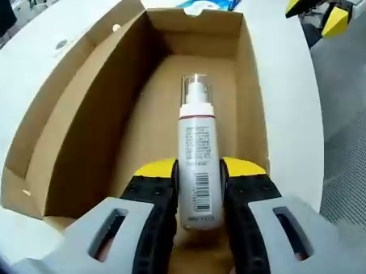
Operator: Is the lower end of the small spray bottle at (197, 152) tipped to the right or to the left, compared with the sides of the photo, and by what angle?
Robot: to the right by 1°
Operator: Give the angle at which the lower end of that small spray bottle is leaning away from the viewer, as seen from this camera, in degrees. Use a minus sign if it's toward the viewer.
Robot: -19
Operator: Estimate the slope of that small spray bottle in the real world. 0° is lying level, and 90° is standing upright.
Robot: 3°
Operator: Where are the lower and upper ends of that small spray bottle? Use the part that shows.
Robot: (199, 229) and (197, 73)
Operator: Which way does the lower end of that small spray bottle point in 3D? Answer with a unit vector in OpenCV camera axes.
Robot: [-0.03, 0.94, -0.34]
